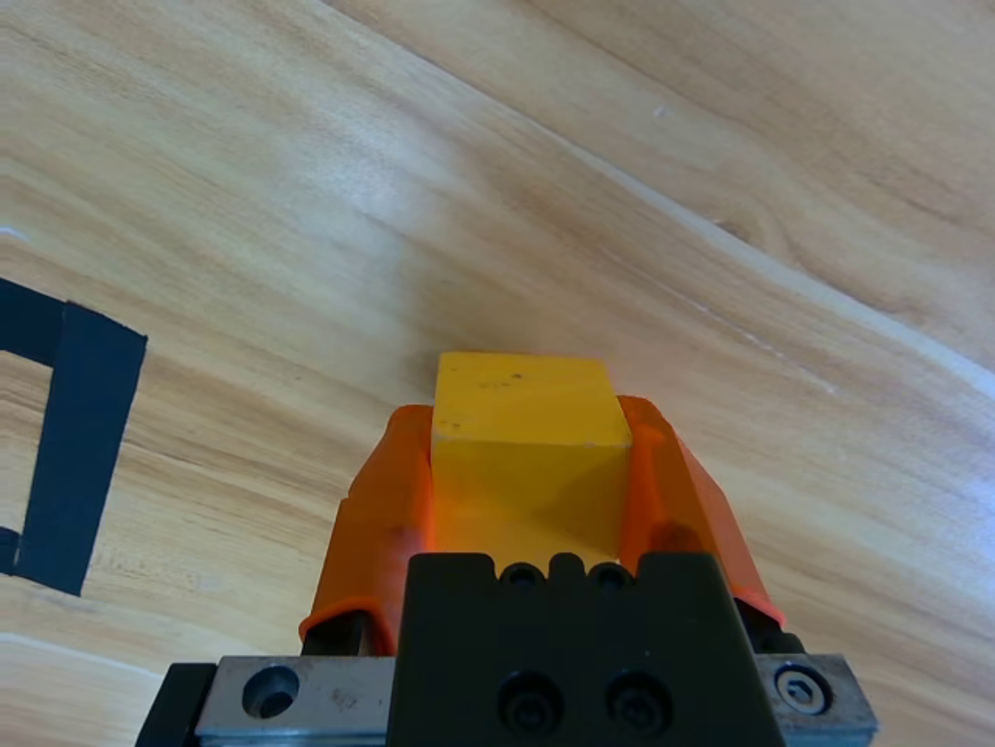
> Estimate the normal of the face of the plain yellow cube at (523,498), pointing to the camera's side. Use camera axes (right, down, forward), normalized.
(0.01, 0.45, -0.89)
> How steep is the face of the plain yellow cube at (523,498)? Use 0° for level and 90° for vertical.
1 degree
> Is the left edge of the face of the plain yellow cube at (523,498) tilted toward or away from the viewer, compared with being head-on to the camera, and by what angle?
4 degrees toward the viewer
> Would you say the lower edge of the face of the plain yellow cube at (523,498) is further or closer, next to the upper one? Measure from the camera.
further
